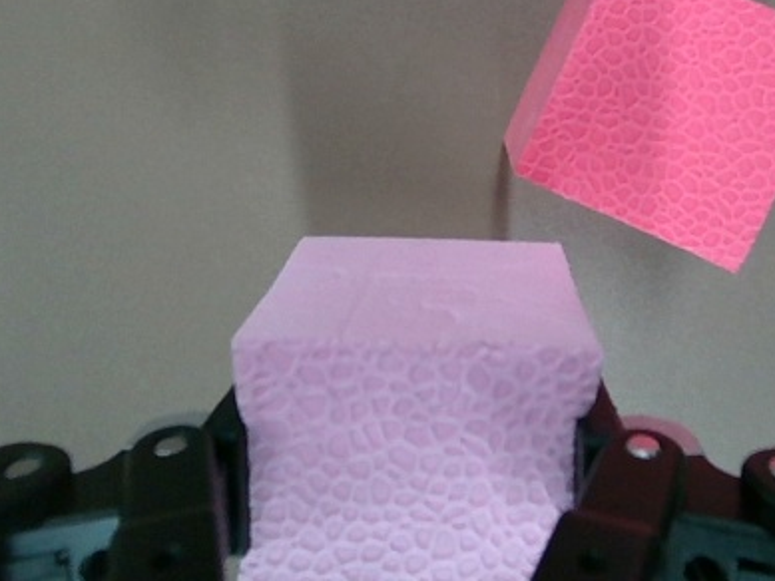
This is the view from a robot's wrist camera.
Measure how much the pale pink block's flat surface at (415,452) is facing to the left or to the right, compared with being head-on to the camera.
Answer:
Left by 2 degrees
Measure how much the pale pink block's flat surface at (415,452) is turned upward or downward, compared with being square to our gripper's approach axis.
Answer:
Down by 5 degrees
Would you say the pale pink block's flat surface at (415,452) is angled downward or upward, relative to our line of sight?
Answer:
Down
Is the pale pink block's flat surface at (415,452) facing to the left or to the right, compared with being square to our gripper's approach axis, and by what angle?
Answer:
Right by 2 degrees
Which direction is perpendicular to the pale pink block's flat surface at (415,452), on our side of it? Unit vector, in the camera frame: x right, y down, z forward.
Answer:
x=-0.07, y=0.38, z=-0.92
